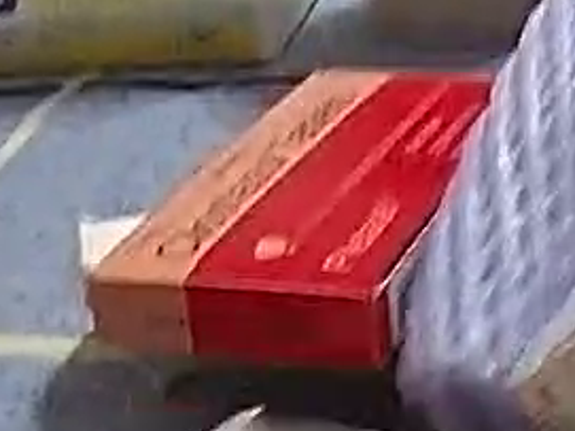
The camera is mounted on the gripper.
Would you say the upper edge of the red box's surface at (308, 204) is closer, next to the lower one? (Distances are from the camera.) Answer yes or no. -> no
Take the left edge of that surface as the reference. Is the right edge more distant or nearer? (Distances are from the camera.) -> nearer
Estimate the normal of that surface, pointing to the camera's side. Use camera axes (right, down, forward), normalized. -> [-0.12, -0.90, -0.41]
